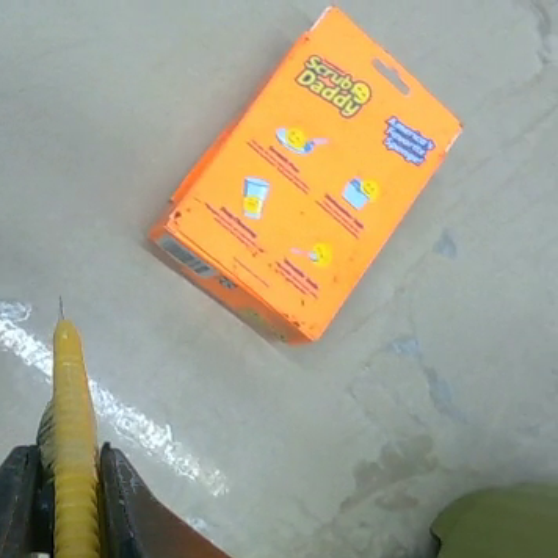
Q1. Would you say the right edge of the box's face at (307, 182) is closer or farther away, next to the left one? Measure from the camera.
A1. farther away

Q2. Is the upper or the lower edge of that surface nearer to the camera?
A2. lower

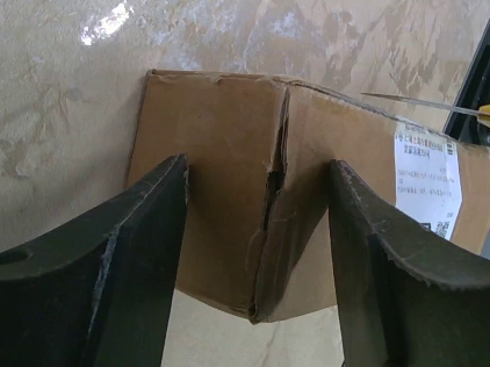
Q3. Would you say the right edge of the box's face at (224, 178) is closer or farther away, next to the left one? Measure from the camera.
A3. closer

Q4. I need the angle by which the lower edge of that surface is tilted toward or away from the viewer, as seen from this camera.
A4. toward by 2 deg

